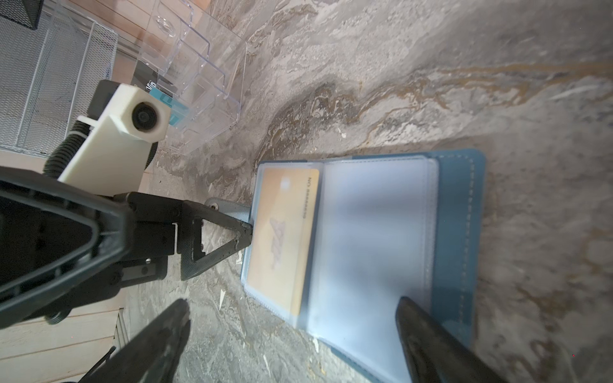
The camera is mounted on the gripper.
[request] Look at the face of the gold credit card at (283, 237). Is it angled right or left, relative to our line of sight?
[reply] left
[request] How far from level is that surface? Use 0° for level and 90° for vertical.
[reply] 5°
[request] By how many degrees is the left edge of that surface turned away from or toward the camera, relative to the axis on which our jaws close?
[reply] 43° away from the camera
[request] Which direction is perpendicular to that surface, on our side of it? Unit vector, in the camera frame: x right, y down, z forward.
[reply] [-0.62, -0.14, -0.77]
